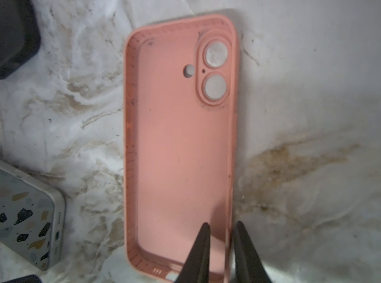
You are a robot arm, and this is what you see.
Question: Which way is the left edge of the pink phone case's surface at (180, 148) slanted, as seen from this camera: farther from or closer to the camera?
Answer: Farther

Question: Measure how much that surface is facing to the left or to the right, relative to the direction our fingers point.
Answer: Left by 17°

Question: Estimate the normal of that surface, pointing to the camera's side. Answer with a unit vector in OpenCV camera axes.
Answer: x=-0.46, y=0.06, z=-0.89

